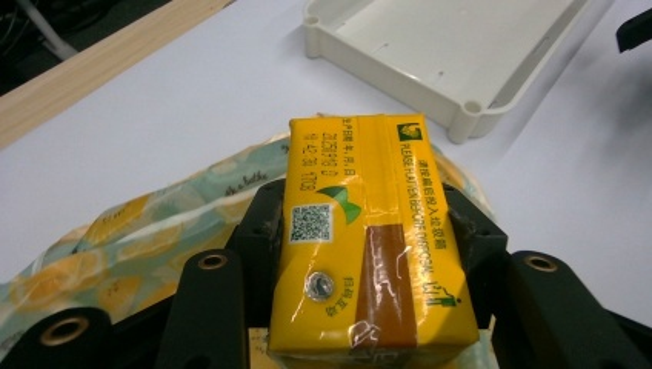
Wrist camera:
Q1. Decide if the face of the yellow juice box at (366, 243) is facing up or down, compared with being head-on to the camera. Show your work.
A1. Normal (right, down, forward): x=0.01, y=-0.56, z=-0.83
Result: Up

